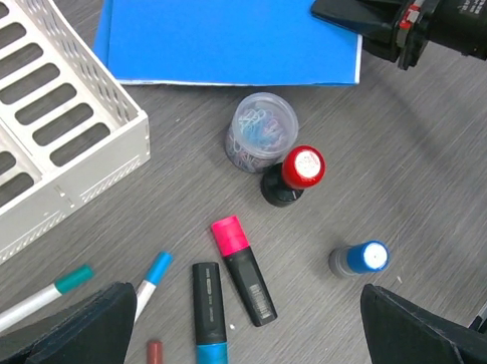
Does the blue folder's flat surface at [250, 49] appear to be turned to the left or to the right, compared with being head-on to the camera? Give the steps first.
Normal (right, down, forward): [-0.17, -0.23, -0.96]
Result: left
